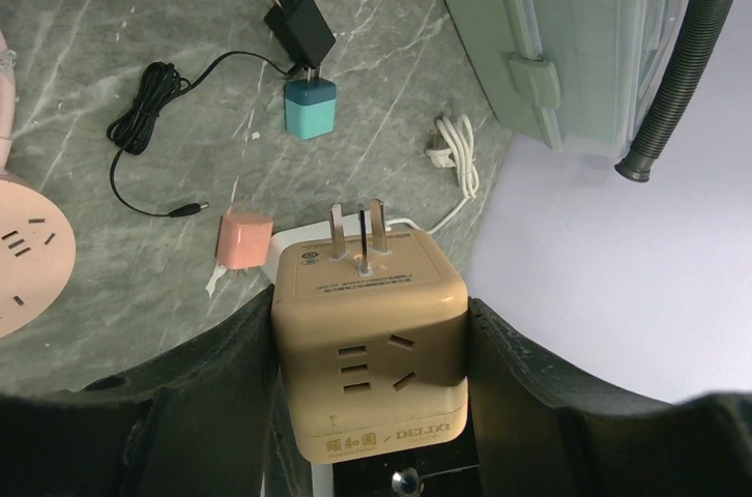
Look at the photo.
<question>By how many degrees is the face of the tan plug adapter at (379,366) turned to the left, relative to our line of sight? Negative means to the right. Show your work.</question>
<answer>Normal (right, down, forward): x=0.12, y=0.32, z=-0.94
Result: -9</answer>
